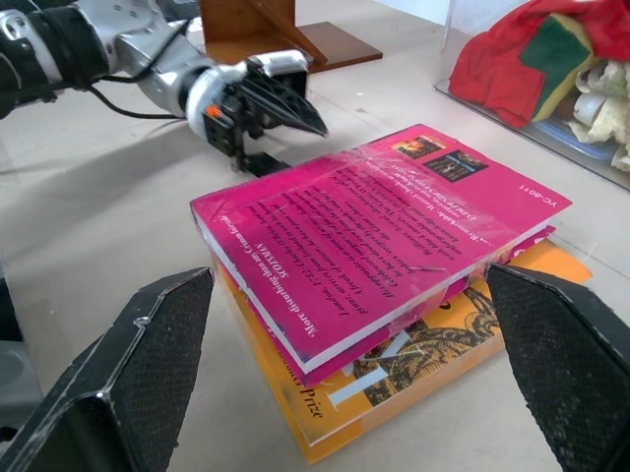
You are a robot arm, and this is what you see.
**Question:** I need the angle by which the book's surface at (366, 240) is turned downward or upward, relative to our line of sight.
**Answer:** 47 degrees up

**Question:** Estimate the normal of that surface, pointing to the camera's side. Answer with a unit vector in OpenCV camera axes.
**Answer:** x=0.01, y=-0.73, z=-0.68

